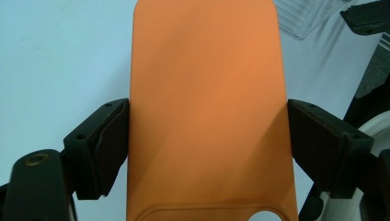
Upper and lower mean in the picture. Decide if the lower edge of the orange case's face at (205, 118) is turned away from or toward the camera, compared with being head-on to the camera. Toward.
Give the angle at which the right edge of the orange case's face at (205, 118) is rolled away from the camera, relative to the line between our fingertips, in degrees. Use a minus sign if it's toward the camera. 1
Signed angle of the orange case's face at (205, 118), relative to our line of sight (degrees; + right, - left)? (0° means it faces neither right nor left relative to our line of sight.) 4
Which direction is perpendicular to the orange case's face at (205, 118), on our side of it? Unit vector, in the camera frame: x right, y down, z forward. x=0.02, y=-0.18, z=-0.98
